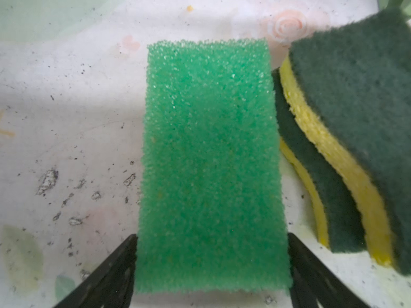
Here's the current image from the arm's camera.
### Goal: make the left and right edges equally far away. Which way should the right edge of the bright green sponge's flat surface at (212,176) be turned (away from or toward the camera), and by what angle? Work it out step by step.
Normal (right, down, forward): x=-0.06, y=-0.15, z=-0.99
Result: Turn it 1° away from the camera.

